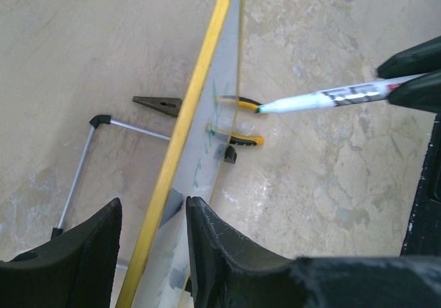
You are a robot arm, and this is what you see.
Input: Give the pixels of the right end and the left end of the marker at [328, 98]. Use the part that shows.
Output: [423, 82] and [255, 111]
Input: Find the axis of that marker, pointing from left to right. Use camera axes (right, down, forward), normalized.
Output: [0.98, -0.14, -0.12]
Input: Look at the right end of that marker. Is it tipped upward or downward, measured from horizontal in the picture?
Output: up
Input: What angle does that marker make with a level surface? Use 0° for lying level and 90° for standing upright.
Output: 23°
